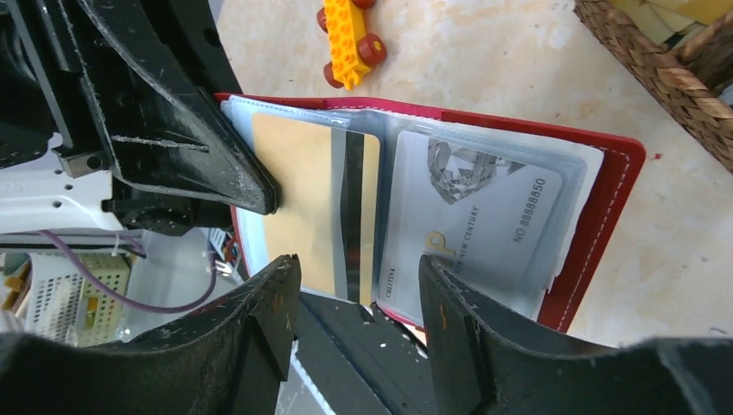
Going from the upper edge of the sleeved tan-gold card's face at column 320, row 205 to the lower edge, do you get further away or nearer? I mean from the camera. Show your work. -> Normal (right, down, forward): x=-0.41, y=0.43, z=-0.81
Result: Further away
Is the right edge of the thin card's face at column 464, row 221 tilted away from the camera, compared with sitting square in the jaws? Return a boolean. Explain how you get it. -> Normal (right, down, forward): x=-0.50, y=0.38, z=-0.78
Line between the fingertips: x=1.00, y=0.01, z=0.01
Result: False
